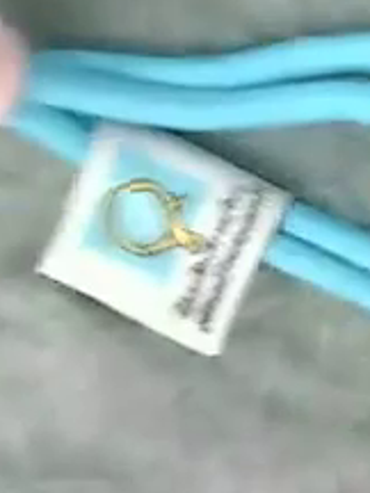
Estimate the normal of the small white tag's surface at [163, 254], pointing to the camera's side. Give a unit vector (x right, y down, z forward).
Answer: [-0.39, 0.25, -0.89]
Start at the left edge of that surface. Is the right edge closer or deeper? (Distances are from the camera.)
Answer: Closer.
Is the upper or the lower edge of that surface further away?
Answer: The lower edge.
